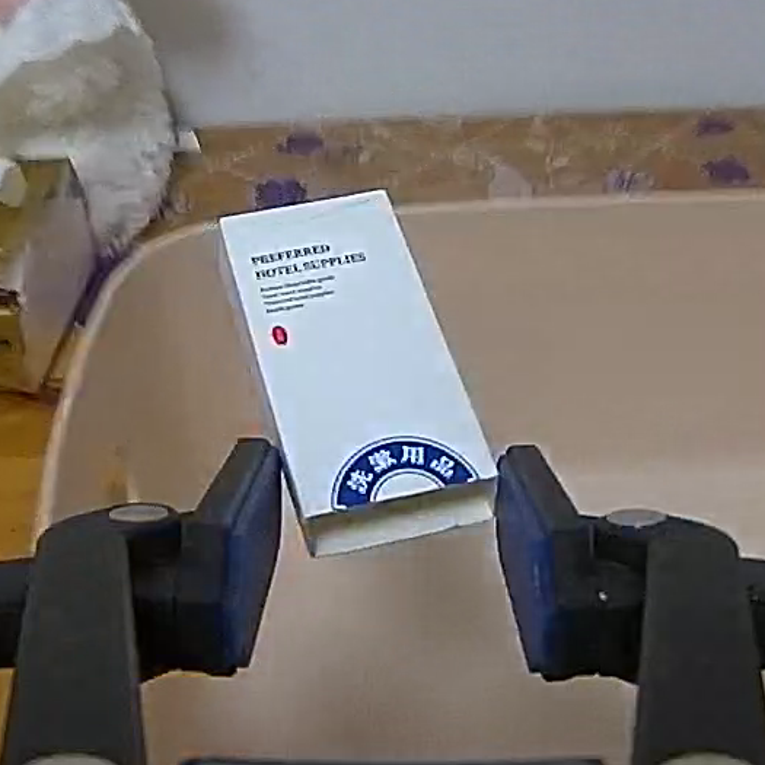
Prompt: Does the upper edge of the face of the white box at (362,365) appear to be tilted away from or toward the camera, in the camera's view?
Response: away

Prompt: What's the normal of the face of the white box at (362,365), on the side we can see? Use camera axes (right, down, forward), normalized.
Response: [0.02, -0.56, -0.83]

